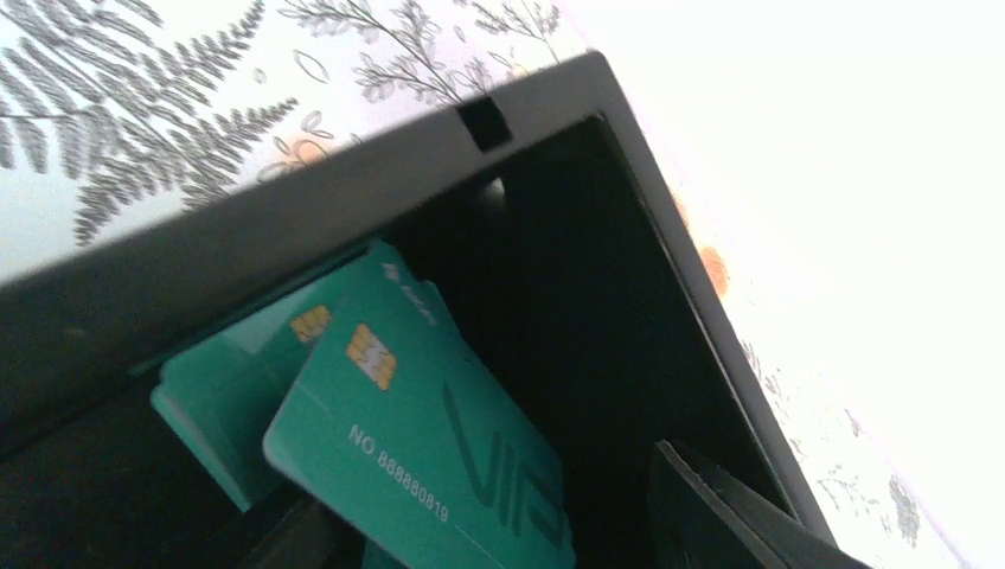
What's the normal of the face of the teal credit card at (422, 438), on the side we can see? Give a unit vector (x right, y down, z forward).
(0.83, -0.43, -0.35)
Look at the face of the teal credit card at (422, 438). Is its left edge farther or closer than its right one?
closer
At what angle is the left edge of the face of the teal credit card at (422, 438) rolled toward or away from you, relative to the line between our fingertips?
toward me by 58 deg
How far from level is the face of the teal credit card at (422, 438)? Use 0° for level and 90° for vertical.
31 deg
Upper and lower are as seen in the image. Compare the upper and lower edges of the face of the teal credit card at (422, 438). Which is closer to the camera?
the lower edge
